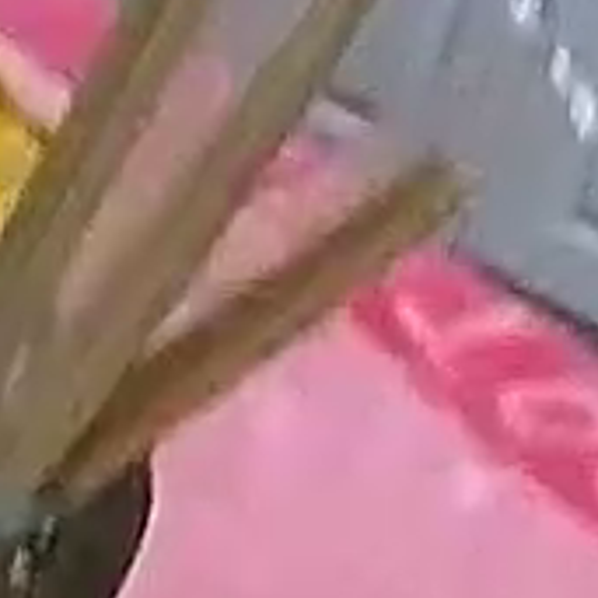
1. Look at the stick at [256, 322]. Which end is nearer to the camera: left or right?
the right end
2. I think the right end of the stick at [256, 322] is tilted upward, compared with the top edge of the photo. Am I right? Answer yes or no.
yes
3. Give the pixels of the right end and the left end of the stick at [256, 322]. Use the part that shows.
[458, 165] and [51, 477]
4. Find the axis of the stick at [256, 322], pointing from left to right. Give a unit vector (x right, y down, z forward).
x=0.77, y=-0.58, z=-0.26
